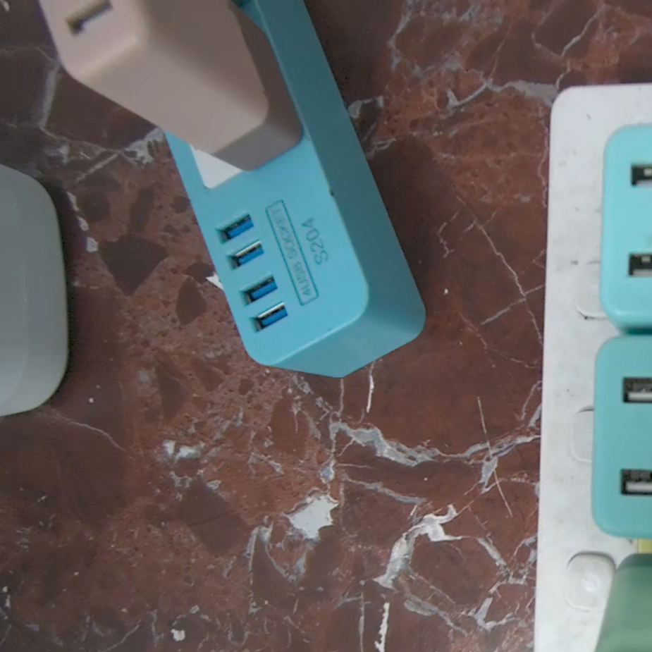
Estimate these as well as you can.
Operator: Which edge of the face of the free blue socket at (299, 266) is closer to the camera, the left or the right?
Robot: Right
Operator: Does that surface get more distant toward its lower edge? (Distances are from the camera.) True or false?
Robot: False
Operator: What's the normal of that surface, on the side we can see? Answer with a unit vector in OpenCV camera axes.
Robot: [-0.66, -0.14, -0.74]
